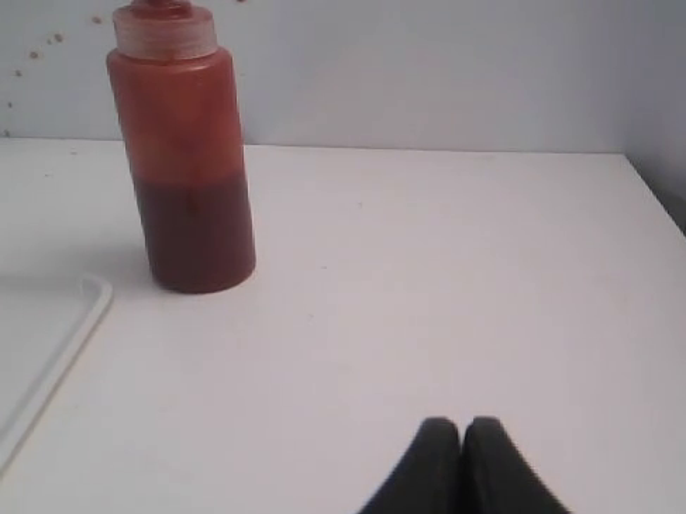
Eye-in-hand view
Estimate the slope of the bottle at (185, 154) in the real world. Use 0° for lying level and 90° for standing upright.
88°
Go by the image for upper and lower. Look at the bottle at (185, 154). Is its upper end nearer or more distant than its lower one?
nearer
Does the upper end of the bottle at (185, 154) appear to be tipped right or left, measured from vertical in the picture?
left
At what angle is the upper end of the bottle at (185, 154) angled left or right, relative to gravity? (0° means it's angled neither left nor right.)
left by 1°
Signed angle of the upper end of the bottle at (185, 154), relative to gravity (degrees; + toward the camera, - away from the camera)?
-1
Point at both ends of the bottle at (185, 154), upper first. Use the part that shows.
(157, 0) and (211, 292)
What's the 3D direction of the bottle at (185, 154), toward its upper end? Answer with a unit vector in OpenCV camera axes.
x=-0.04, y=-0.88, z=-0.48
